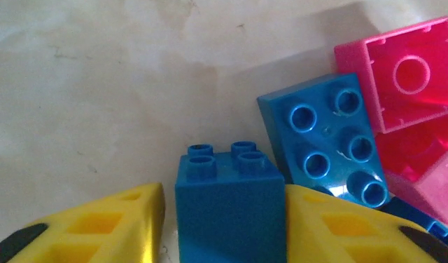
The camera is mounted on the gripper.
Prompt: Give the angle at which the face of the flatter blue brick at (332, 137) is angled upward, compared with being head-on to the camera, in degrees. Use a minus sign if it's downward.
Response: -14

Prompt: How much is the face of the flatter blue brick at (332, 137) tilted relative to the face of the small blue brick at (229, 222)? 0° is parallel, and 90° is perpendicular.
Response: 3°

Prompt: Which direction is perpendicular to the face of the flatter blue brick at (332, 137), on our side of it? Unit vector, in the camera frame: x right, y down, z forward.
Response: [0.03, 0.21, -0.98]

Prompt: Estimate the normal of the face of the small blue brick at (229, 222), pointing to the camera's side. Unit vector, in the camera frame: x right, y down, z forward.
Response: [0.02, 0.16, -0.99]

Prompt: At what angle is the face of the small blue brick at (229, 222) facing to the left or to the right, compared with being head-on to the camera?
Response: 2° right

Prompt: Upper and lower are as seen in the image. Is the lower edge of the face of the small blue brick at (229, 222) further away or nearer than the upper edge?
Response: Further away

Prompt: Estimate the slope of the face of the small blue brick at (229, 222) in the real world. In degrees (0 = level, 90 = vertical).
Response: 5°

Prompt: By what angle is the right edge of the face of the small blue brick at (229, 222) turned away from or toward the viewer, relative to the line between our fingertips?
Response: 0°

